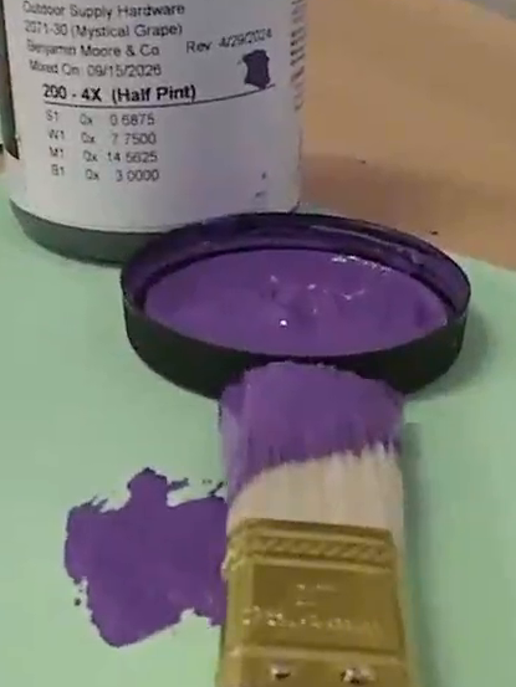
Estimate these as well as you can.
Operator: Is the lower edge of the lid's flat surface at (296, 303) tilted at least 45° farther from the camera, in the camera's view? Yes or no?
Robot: No
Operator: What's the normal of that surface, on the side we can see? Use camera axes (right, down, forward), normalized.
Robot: x=-0.01, y=-0.88, z=-0.47
